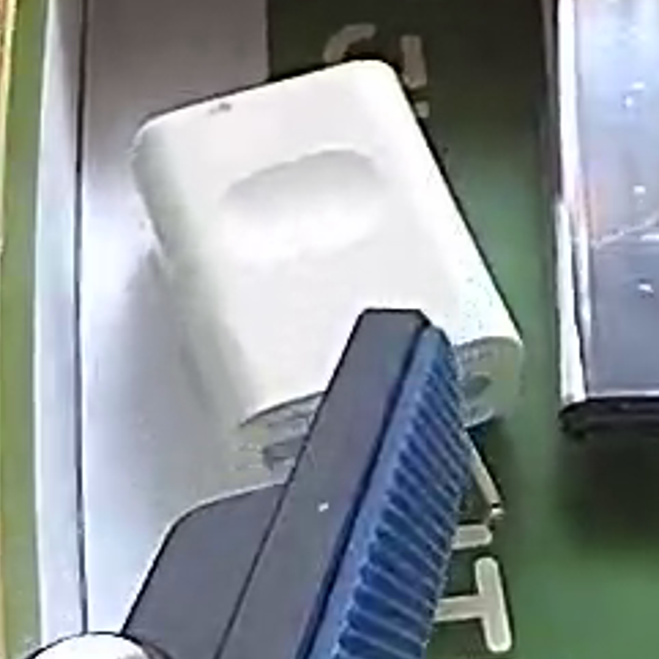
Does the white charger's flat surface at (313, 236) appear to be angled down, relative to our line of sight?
no
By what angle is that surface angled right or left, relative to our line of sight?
2° left
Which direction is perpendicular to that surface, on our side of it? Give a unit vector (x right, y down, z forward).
(-0.03, -0.49, -0.87)
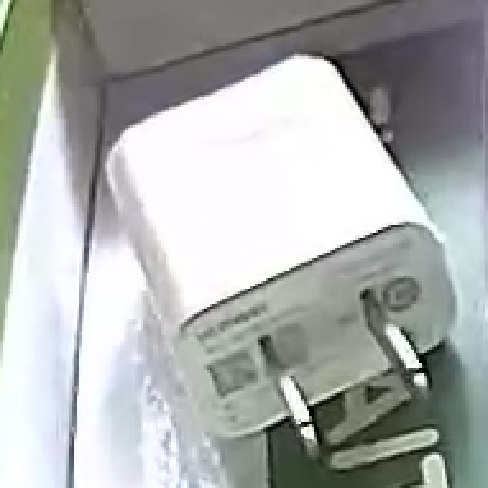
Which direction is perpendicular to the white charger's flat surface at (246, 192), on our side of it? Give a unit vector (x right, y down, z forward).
(-0.26, -0.75, -0.61)
